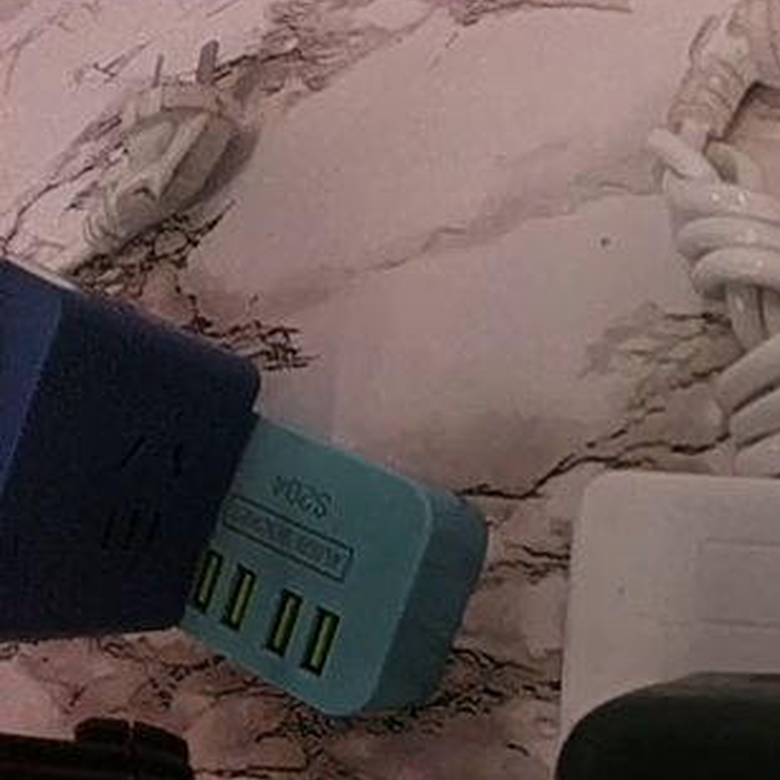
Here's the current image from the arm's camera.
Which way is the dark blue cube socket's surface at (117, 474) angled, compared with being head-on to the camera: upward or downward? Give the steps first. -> Normal (right, down, forward): x=0.81, y=0.33, z=-0.48
Result: Downward.
